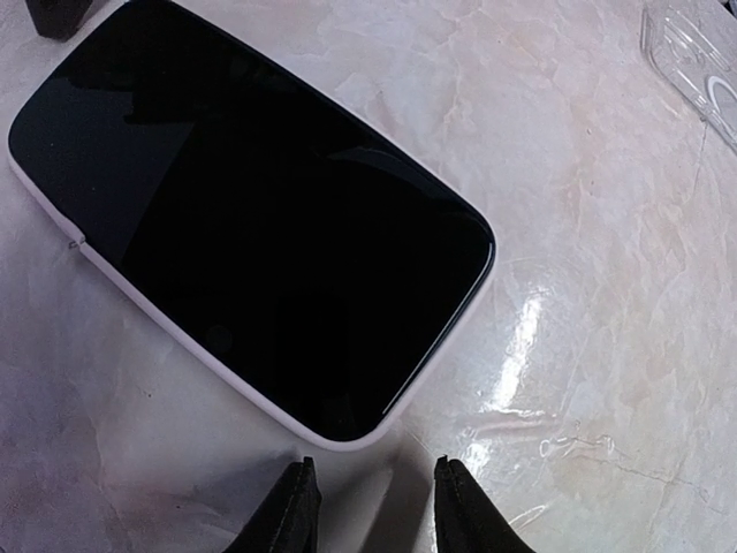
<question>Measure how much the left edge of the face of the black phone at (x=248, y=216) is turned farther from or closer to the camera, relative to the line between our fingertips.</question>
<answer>7° closer</answer>
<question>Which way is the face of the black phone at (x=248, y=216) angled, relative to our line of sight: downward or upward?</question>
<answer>Up</answer>
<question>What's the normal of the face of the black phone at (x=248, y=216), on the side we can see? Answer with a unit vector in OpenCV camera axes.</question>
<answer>x=0.11, y=-0.17, z=-0.98</answer>
